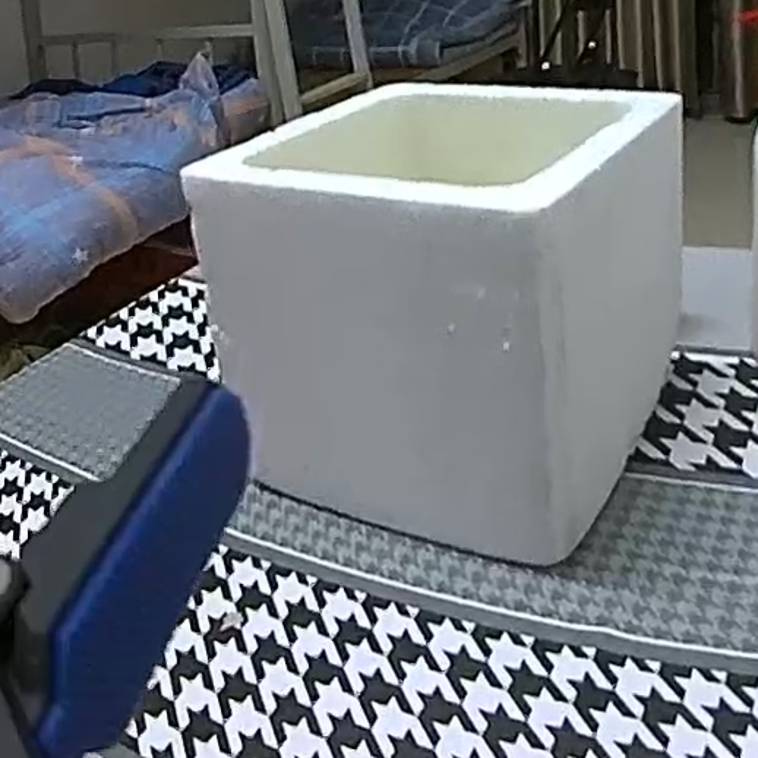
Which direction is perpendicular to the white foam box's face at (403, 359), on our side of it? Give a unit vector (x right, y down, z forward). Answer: x=-0.54, y=0.47, z=-0.70
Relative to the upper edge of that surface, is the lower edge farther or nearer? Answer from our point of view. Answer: Farther.
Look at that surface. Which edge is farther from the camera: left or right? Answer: Left.
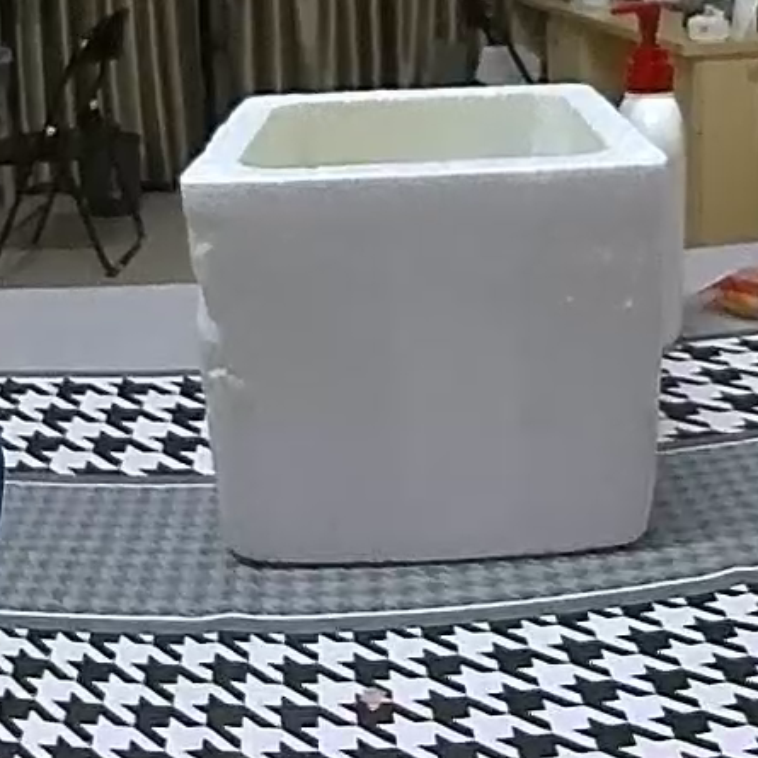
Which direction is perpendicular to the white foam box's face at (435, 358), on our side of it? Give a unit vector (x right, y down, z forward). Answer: x=-0.02, y=0.42, z=-0.91
